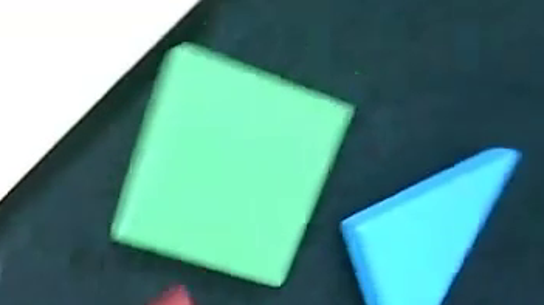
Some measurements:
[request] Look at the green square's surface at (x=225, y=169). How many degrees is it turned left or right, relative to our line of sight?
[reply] 17° right
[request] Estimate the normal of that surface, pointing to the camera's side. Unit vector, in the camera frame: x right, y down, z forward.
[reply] x=0.34, y=0.04, z=-0.94
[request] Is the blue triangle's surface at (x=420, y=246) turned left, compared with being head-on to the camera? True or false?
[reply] False
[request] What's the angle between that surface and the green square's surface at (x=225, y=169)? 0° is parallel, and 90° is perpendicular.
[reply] 2°
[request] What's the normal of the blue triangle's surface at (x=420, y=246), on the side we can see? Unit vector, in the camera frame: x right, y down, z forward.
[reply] x=0.31, y=0.04, z=-0.95
